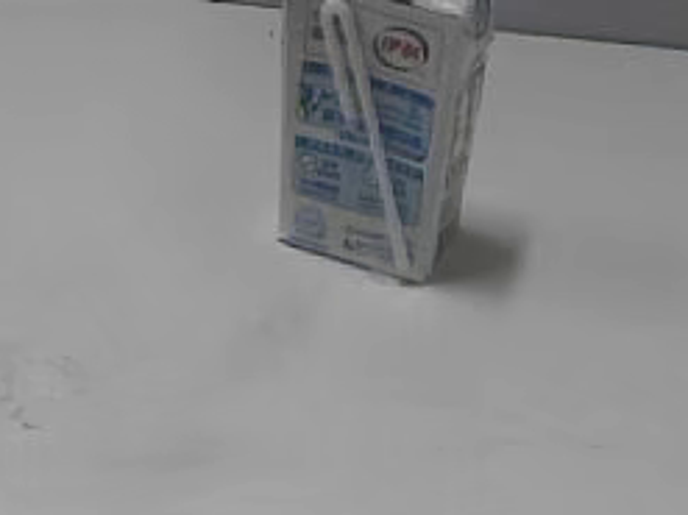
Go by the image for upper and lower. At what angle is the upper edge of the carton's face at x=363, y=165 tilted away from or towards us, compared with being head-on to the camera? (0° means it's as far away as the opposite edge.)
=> 32° towards
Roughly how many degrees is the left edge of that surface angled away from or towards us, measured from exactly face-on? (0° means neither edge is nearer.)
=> 28° away
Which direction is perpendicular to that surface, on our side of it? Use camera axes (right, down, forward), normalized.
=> (-0.42, 0.53, -0.73)
